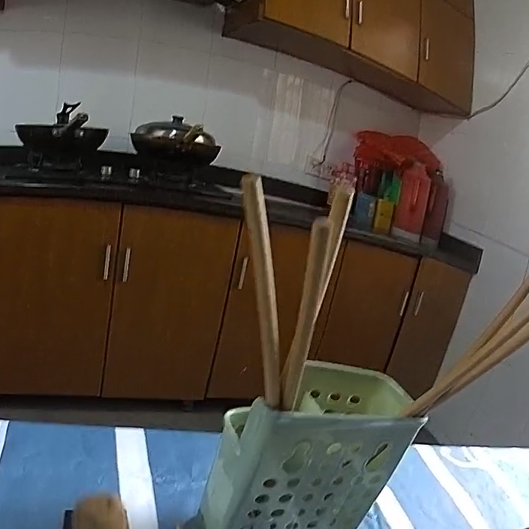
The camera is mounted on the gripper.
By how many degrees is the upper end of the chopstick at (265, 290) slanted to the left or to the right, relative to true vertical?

18° to the left

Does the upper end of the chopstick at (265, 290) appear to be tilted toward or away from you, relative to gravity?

Toward me

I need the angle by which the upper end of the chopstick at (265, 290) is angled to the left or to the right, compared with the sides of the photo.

6° to the left

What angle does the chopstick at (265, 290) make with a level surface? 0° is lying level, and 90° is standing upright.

65°

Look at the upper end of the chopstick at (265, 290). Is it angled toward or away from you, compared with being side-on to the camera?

Toward me

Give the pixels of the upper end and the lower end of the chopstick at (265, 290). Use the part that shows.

(248, 174) and (273, 408)

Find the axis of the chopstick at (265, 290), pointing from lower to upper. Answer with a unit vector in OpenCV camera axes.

x=-0.08, y=-0.88, z=-0.47

